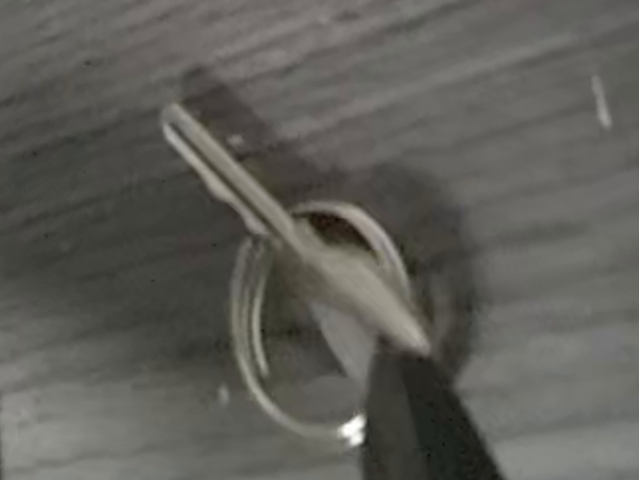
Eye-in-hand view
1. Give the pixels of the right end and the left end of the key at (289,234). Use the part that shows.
(429,357) and (158,119)
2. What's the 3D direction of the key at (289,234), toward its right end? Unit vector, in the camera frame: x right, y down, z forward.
[0.73, 0.54, -0.43]
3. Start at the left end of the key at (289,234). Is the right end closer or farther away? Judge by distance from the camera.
Closer
